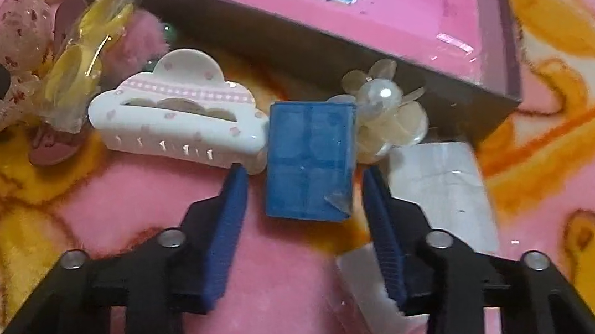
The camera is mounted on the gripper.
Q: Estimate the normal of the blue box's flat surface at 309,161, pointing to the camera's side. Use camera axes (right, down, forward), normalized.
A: (-0.19, 0.06, -0.98)
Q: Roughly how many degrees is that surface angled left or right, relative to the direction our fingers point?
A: 11° left.
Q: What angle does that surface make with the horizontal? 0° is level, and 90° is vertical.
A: 32°.
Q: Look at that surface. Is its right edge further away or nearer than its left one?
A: Nearer.
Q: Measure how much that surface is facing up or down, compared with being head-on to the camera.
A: 3° down.
